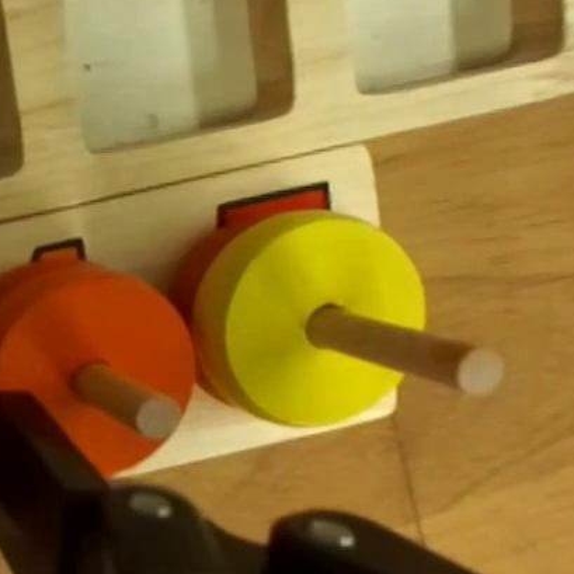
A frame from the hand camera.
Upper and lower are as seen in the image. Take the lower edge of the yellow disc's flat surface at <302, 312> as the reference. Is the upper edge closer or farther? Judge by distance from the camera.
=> closer
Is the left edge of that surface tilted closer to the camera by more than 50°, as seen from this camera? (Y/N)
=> N
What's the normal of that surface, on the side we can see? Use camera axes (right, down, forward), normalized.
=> (0.54, 0.13, -0.83)
